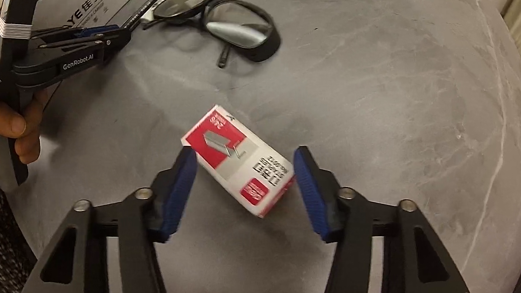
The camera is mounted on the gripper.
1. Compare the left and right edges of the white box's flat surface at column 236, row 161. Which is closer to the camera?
Right
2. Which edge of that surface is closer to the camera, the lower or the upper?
Lower
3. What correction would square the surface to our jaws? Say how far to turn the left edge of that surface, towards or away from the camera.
Turn it 8 degrees towards the camera
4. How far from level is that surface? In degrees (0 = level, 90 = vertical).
2 degrees
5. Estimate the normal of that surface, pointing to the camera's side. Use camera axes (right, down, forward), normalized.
x=-0.08, y=-0.31, z=-0.95
